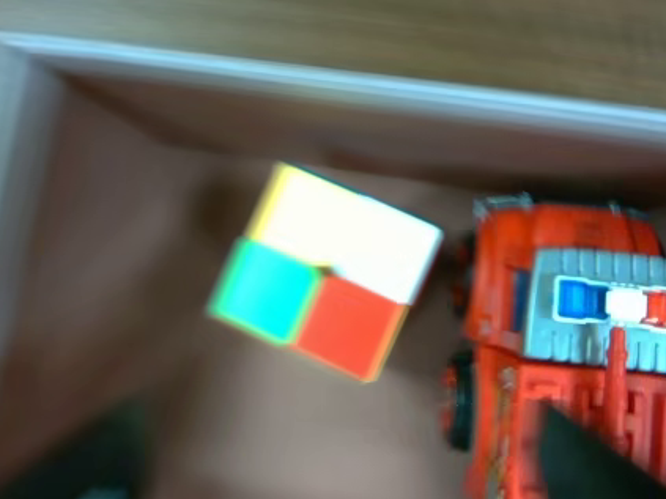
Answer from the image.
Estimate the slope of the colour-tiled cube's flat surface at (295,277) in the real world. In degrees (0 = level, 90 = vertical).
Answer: 2°
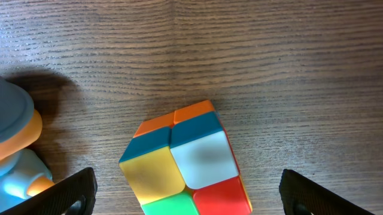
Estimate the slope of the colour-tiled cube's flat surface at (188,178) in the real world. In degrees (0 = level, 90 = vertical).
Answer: 5°
